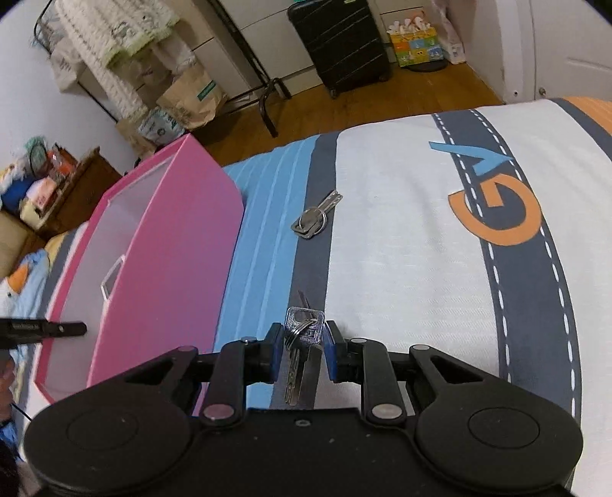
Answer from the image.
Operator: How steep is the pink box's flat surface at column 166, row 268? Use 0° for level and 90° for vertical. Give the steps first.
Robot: Normal (right, down, forward): (0.89, -0.22, -0.40)
Up: (-0.39, -0.56, -0.73)
Result: 87°
